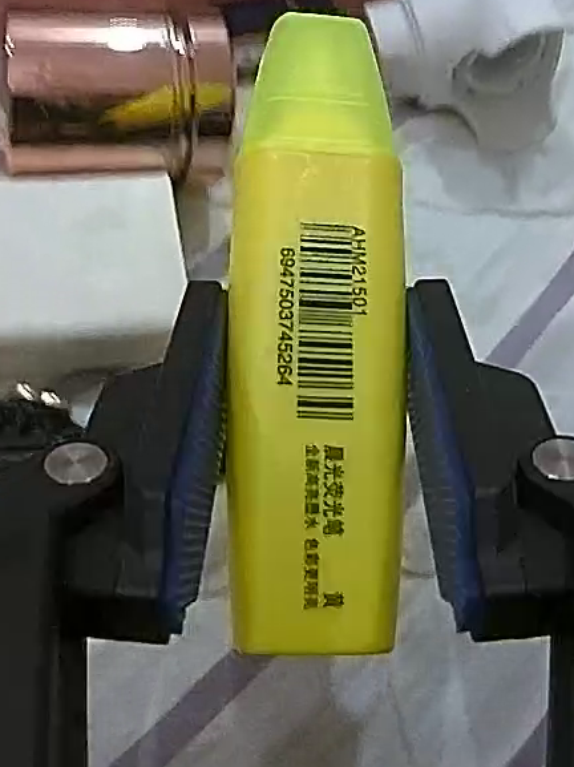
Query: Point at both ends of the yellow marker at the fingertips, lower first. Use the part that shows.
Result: x=305, y=654 and x=319, y=14
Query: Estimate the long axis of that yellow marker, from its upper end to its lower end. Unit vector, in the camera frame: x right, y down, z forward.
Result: [-0.03, 0.97, -0.23]
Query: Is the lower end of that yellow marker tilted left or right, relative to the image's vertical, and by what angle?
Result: left by 1°
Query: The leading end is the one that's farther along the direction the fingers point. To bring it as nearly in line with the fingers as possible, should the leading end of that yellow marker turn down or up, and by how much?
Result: turn it down by 41°
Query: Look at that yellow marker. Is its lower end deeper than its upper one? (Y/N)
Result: N
